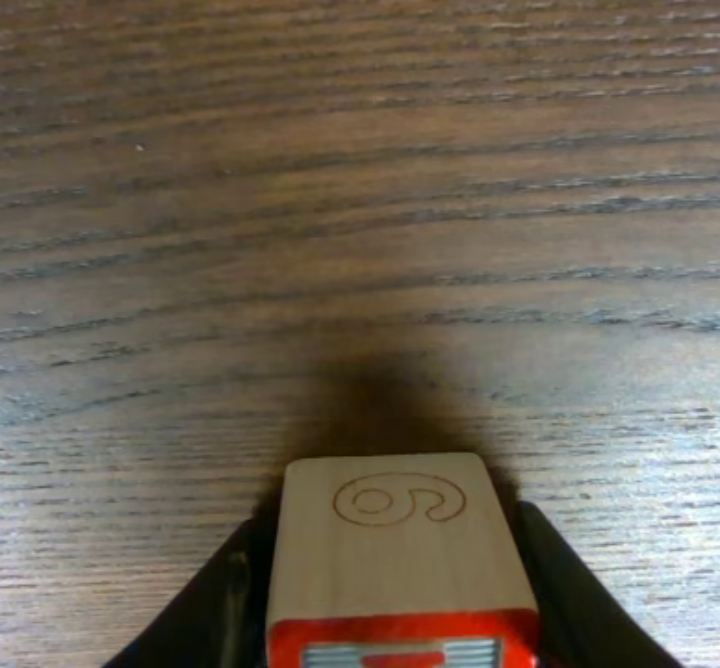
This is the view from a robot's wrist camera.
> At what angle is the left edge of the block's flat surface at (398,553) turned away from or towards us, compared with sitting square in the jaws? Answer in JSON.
{"direction": "away", "degrees": 1}
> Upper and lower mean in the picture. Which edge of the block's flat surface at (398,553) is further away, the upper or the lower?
Upper
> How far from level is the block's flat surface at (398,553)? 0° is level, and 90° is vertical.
82 degrees
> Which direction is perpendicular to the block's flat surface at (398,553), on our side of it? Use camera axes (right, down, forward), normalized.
(-0.02, -0.87, -0.50)
